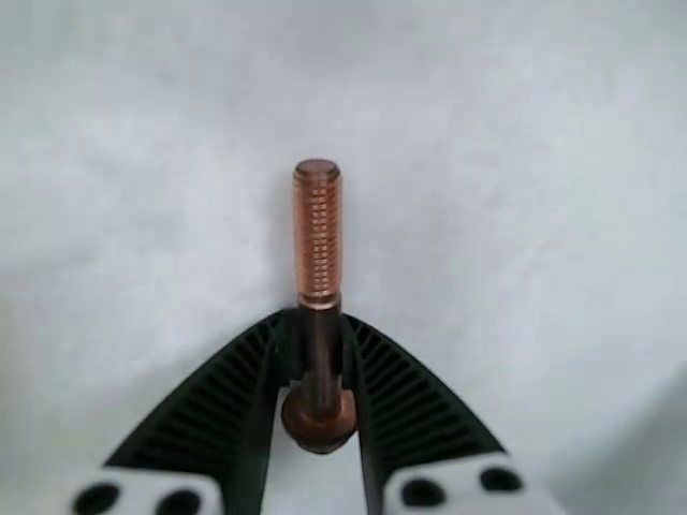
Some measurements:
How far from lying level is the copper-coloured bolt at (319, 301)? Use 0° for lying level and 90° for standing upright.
5 degrees
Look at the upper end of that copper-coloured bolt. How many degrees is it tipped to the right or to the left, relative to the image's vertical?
1 degree left
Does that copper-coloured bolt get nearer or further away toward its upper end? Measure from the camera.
nearer
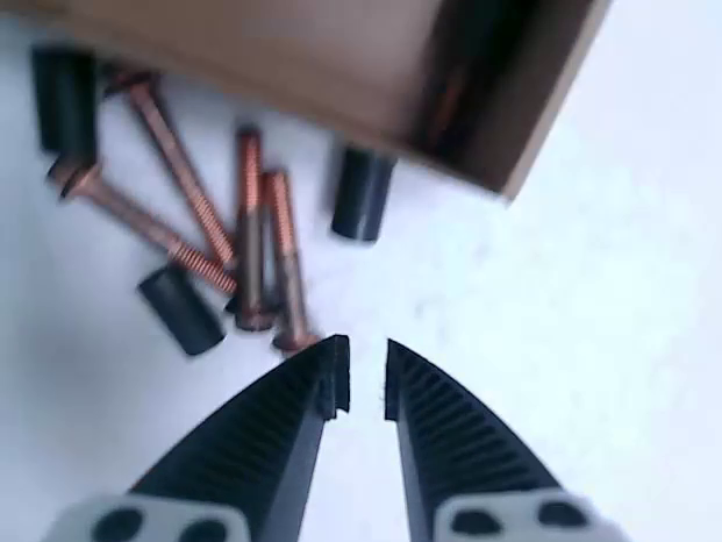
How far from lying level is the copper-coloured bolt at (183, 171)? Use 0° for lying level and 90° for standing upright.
5 degrees
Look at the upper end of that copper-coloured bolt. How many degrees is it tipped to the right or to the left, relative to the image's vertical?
28 degrees left
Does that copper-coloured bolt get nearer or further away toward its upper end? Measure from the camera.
nearer
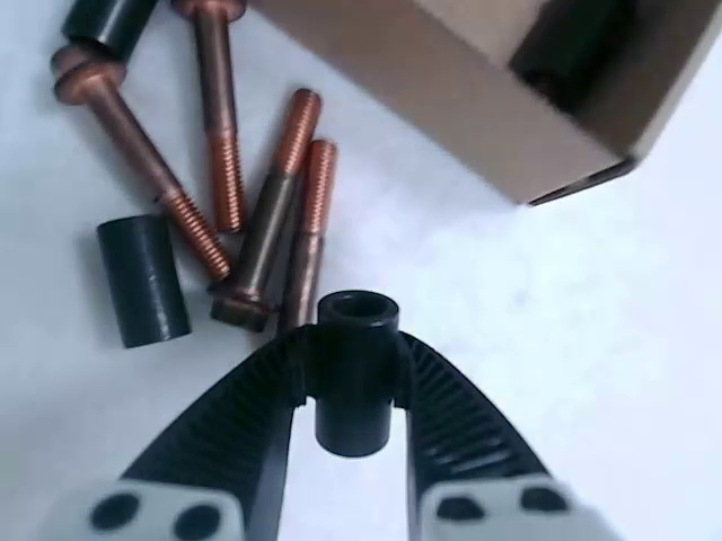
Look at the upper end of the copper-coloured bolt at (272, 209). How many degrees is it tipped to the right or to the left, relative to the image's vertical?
18 degrees right
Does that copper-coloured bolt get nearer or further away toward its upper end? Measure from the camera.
further away
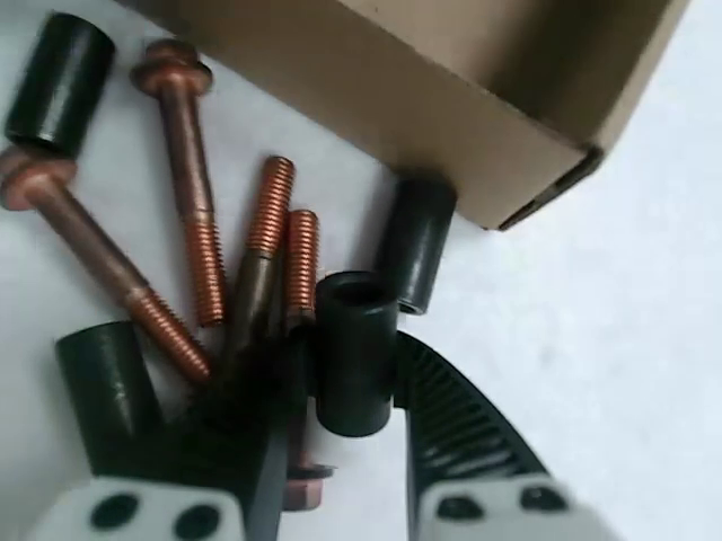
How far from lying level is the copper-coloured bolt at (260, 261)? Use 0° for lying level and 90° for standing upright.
7 degrees
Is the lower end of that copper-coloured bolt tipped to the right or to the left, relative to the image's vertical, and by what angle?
12 degrees left
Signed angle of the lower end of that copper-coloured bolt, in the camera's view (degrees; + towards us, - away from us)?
16
